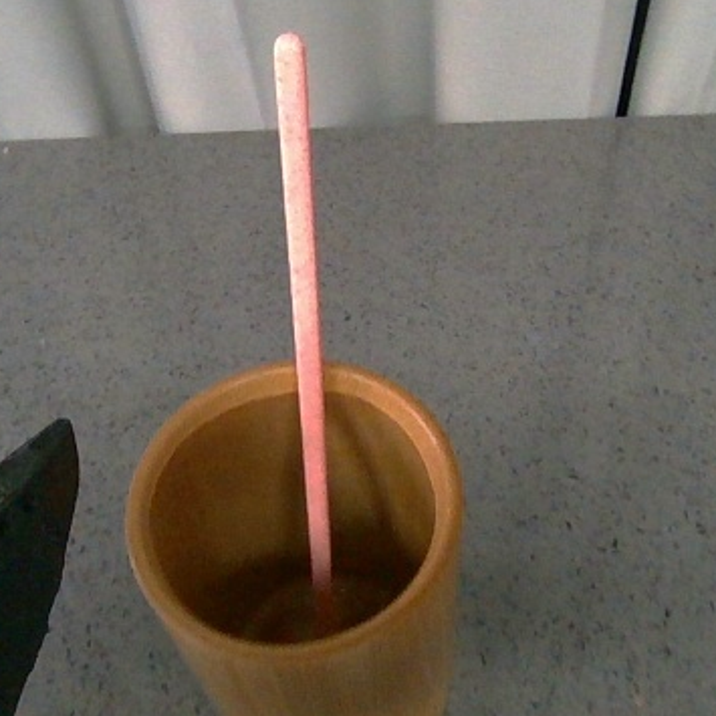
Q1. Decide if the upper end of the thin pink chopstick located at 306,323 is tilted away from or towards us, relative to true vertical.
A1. away

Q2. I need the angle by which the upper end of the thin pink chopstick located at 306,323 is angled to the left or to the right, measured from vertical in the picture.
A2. left by 4 degrees

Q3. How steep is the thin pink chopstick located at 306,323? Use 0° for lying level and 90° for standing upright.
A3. 65 degrees

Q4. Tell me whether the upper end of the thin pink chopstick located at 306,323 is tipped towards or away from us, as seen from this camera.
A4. towards

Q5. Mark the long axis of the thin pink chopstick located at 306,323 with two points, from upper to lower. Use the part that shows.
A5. 289,33 and 325,628

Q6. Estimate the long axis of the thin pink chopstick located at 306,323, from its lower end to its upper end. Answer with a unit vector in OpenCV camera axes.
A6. (-0.04, -0.91, -0.41)

